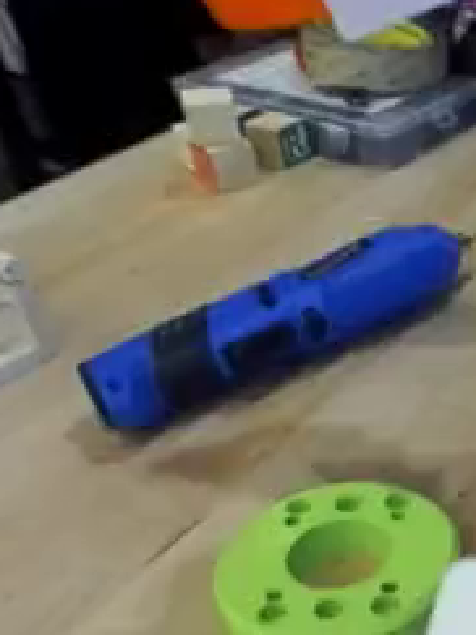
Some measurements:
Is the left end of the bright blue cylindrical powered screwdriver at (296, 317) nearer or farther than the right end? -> nearer
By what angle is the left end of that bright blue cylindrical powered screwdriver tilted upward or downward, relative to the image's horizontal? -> 24° downward
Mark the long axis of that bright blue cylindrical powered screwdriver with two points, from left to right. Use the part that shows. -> (94, 406) and (474, 239)
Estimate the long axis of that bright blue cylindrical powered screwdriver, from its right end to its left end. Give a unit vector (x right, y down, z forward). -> [-0.85, 0.41, -0.33]
